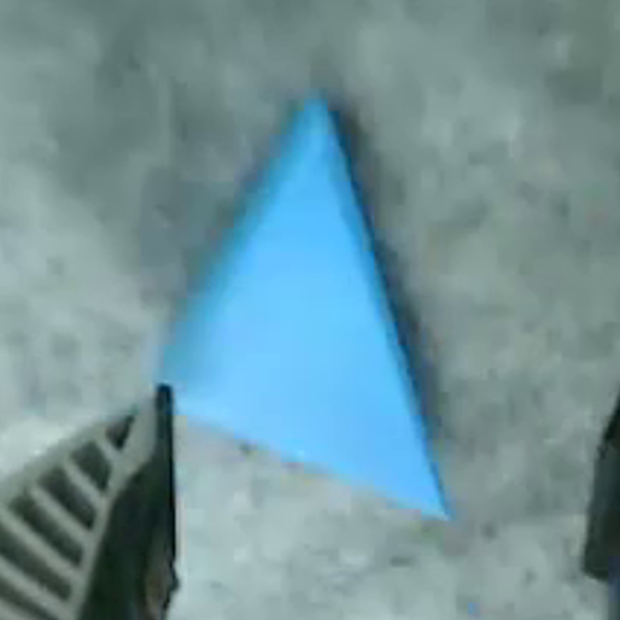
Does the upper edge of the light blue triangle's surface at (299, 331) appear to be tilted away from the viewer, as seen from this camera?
no
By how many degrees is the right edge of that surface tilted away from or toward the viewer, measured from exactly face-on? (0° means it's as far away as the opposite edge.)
0 degrees
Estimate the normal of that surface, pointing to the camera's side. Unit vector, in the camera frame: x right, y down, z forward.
x=0.01, y=0.49, z=-0.87
